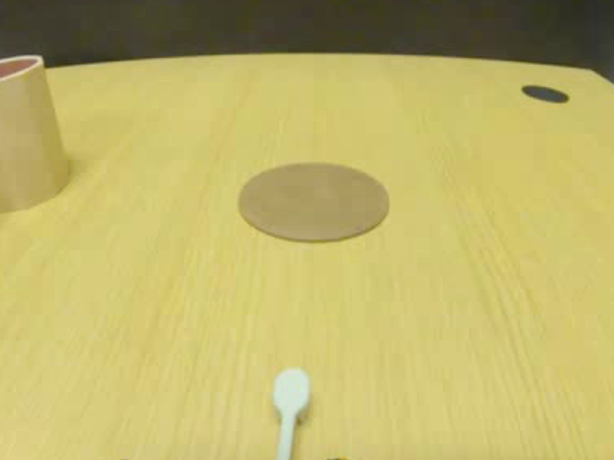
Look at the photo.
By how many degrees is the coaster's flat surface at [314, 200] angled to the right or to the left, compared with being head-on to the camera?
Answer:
2 deg right.
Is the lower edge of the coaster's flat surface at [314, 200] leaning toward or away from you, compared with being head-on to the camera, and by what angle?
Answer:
57 deg toward.
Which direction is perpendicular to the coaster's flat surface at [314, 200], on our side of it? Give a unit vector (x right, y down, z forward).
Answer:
x=0.01, y=-0.80, z=-0.60
